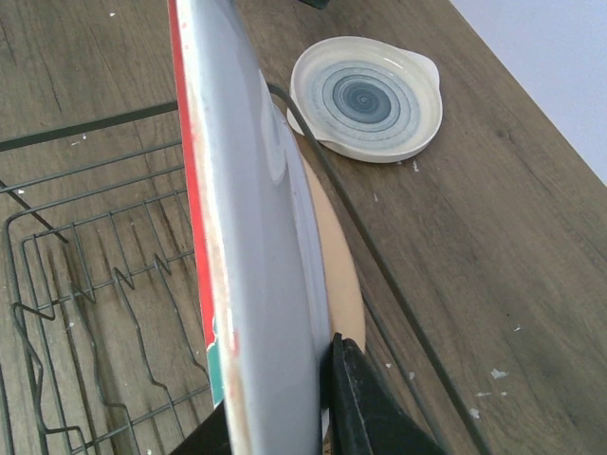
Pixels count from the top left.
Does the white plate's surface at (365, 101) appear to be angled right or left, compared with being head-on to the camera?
Right

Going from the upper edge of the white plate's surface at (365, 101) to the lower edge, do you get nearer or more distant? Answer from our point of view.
Nearer

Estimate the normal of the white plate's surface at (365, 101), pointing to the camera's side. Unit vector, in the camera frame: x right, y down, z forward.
[0.15, -0.41, -0.90]

